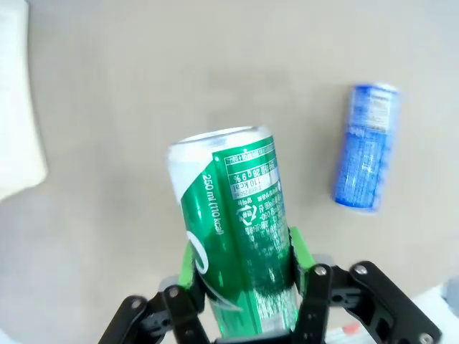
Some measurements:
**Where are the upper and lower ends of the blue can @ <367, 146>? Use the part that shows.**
<376, 82> and <353, 208>

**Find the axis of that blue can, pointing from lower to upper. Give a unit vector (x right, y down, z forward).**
(0.10, -0.96, -0.24)

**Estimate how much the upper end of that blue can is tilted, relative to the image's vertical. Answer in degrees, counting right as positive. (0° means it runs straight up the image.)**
10

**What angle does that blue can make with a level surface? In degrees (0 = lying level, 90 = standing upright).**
1°

